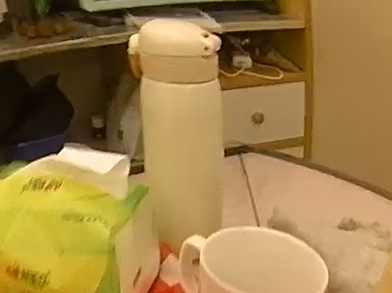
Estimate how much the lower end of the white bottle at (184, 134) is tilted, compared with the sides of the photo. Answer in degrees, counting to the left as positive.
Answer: -4
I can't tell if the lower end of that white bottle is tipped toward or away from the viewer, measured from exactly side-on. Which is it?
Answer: away from the viewer
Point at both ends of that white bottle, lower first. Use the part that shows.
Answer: (189, 250) and (171, 18)
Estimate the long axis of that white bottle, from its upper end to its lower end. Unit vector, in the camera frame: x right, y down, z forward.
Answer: x=0.02, y=0.96, z=0.28
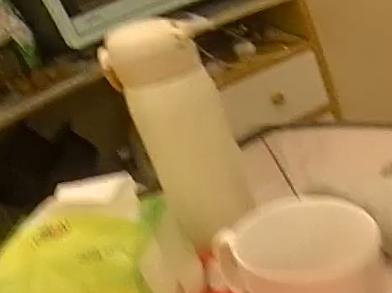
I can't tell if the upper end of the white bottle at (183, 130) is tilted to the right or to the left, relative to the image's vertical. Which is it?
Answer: to the left
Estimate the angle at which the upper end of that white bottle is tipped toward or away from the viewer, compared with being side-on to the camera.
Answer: 14 degrees toward the viewer
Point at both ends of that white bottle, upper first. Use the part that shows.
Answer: (136, 20) and (222, 243)
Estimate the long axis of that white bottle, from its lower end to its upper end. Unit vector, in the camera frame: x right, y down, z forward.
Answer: x=-0.29, y=-0.92, z=-0.27
